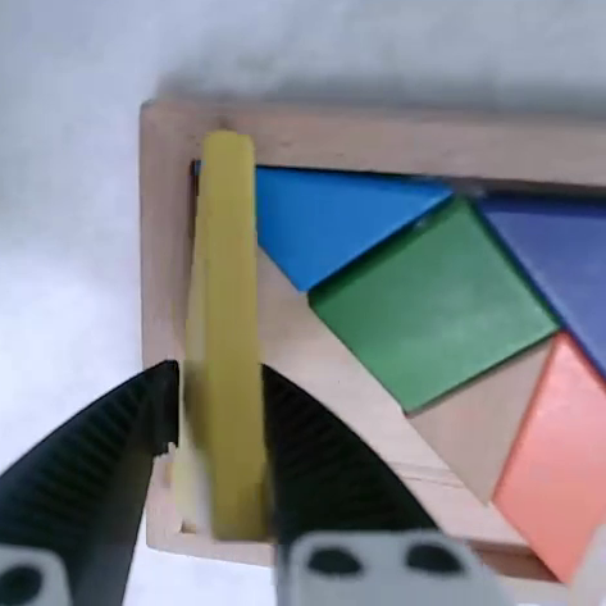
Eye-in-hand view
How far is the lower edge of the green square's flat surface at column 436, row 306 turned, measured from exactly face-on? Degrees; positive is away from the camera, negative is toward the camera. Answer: 29
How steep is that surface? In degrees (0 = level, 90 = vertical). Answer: 1 degree.
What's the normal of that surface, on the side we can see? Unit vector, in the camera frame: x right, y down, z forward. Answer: [0.01, 0.46, -0.89]
